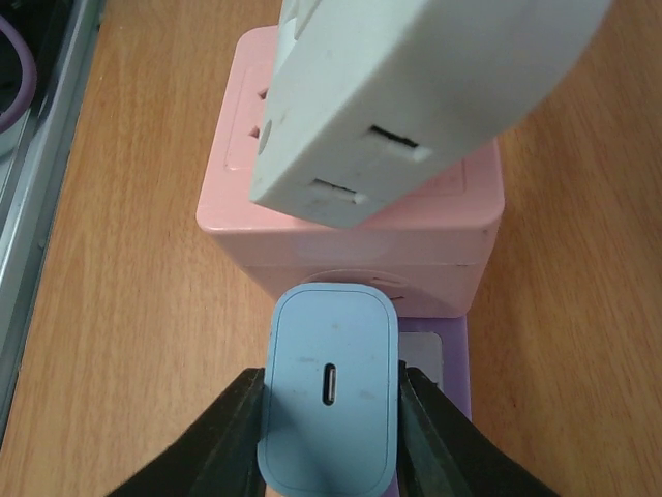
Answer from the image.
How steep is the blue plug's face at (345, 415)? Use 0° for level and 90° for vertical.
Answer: 4 degrees
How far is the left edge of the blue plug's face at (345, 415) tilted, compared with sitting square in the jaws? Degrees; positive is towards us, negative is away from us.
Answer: -8
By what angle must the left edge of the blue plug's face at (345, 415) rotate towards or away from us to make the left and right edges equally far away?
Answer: turn it towards us by 7 degrees
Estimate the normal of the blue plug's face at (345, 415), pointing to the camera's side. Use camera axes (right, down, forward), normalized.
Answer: [-0.15, -0.35, -0.92]
